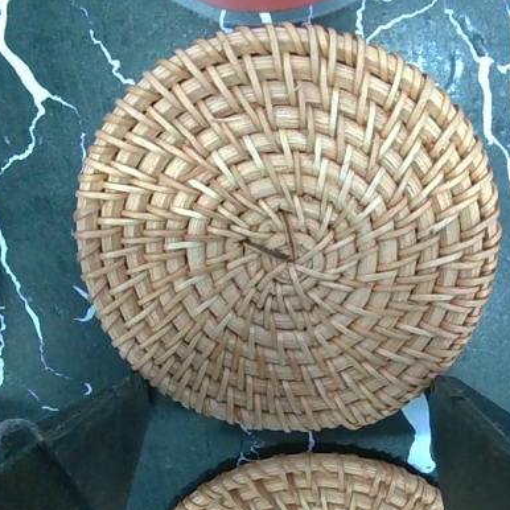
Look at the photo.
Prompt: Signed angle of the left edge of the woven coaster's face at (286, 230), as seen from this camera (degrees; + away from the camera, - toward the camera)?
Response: 3

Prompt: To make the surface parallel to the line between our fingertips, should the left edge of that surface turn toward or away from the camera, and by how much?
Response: Turn it toward the camera by 1°

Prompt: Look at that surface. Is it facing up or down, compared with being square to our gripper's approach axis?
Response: Up

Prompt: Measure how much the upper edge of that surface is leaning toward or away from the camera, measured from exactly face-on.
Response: Toward by 10°

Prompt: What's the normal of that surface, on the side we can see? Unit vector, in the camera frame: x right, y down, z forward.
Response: [-0.10, 0.22, -0.97]

